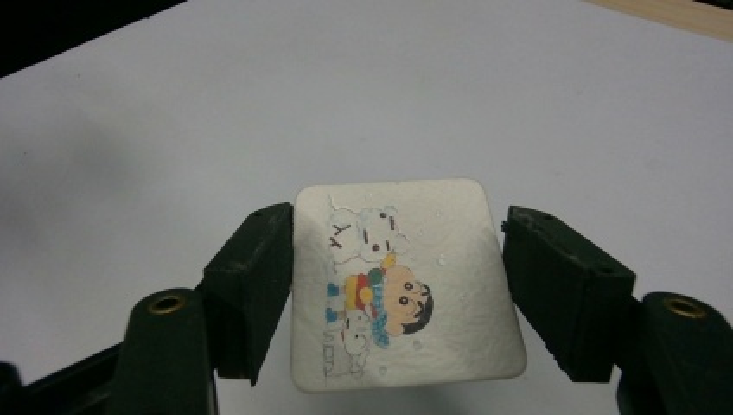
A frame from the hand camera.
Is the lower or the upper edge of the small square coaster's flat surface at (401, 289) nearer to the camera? Lower.
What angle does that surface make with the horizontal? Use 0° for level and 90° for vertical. 11 degrees.
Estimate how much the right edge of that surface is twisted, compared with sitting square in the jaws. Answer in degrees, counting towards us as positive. 0
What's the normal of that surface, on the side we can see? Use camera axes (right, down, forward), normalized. x=0.01, y=-0.44, z=-0.90
